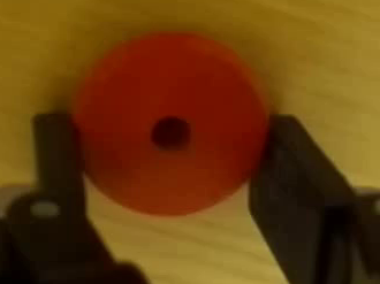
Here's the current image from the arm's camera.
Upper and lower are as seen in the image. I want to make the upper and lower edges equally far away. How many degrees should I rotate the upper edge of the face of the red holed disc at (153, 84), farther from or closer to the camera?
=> Turn it farther from the camera by 18 degrees.
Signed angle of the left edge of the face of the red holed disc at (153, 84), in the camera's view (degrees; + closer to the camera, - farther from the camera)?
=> 6
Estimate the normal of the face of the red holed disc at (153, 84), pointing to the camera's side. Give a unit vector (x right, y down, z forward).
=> (0.14, 0.37, -0.92)
